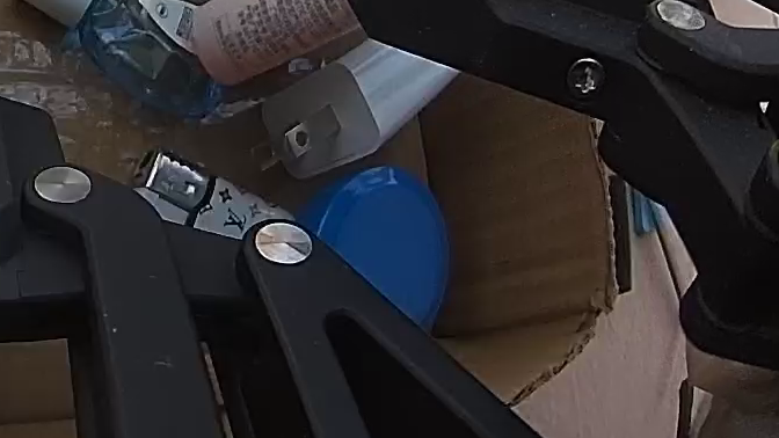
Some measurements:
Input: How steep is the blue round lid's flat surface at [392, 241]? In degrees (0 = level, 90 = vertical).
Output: 1°
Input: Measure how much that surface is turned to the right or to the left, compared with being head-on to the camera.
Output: 47° to the right
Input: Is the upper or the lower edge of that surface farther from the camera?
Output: The upper edge
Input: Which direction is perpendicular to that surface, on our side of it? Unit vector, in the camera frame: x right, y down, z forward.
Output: (0.72, -0.15, -0.68)
